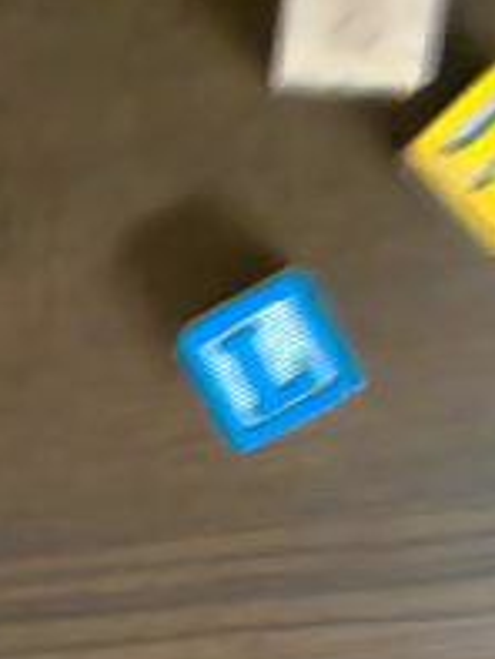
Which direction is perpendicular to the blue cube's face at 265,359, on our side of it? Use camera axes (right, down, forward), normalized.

(-0.03, 0.11, -0.99)

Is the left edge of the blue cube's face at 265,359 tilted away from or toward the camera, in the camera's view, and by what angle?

1 deg away.

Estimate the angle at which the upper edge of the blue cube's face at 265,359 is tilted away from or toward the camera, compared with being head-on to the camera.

8 deg toward.

